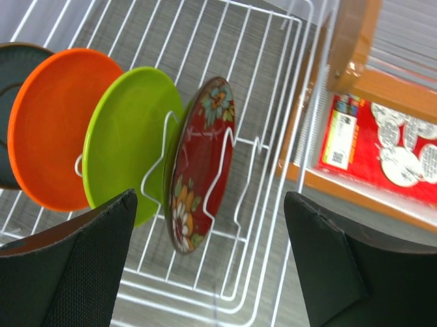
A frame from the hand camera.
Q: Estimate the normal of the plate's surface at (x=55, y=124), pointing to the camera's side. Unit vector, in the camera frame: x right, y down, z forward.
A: [0.90, 0.09, -0.42]
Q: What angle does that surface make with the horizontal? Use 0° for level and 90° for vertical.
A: 64°.
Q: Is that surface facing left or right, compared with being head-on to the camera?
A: Right.
